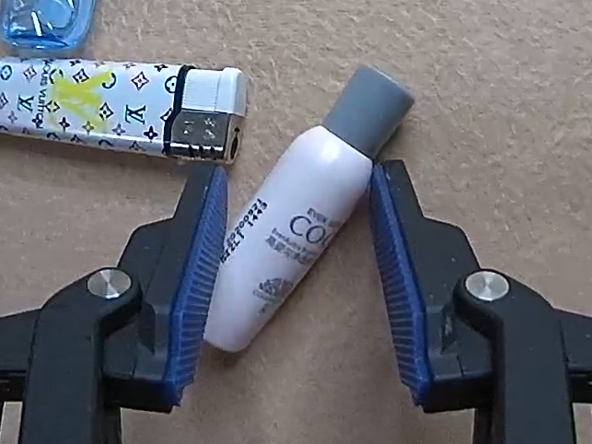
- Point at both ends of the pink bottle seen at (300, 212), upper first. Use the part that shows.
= (387, 75) and (208, 345)
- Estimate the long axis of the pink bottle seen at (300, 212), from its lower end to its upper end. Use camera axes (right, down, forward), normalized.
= [0.54, -0.83, -0.11]
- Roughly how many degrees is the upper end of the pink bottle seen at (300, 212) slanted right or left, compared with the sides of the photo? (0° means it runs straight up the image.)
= 34 deg right
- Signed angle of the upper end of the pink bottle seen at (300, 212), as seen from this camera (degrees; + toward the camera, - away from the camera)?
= 6
